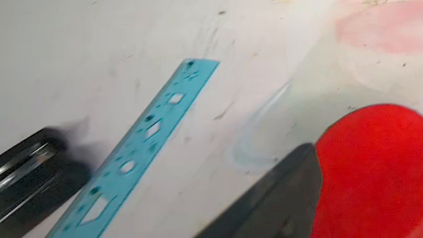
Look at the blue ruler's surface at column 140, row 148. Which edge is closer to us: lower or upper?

lower

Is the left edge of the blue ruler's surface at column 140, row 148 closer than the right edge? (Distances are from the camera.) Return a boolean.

false

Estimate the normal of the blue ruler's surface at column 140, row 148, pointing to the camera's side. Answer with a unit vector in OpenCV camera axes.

[-0.30, -0.55, -0.78]

